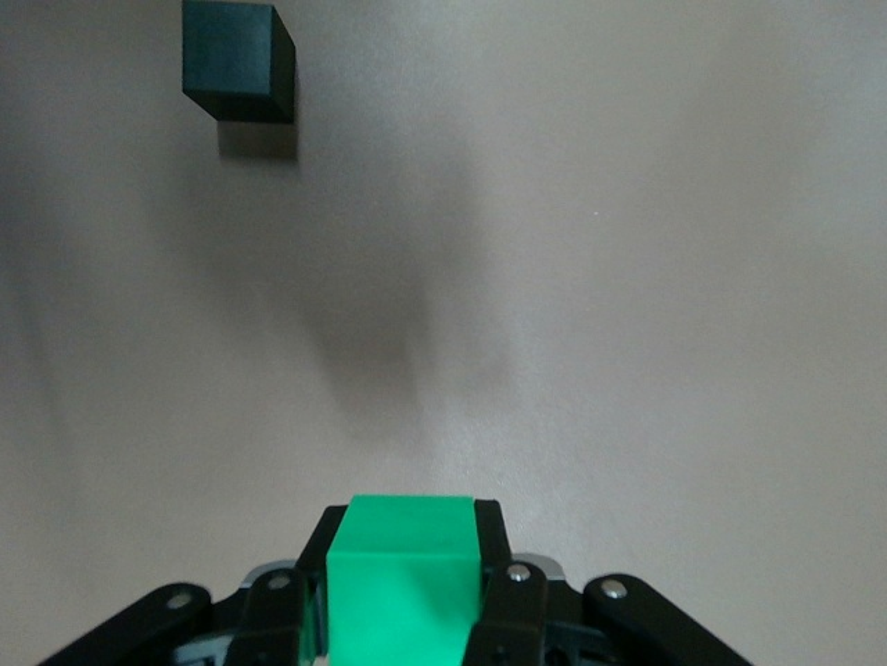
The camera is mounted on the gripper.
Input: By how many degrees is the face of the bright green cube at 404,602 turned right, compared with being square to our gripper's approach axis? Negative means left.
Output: -1
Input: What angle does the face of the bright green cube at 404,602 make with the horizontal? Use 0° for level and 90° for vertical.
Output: 5 deg
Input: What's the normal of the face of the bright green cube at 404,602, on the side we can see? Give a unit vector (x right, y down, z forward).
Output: [-0.01, -0.01, -1.00]
